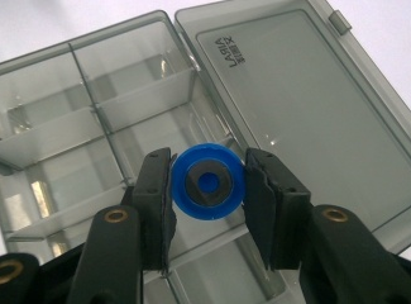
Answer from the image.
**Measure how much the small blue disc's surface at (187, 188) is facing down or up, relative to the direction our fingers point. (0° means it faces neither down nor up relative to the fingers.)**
Up by 12°

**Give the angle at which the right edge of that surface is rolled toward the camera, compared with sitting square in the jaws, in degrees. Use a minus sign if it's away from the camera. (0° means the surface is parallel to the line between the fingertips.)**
3

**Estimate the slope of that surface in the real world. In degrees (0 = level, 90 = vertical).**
24°

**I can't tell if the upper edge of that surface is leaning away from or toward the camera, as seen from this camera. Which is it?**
Toward the camera

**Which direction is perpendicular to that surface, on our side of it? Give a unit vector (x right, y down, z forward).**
(0.02, 0.11, -0.99)

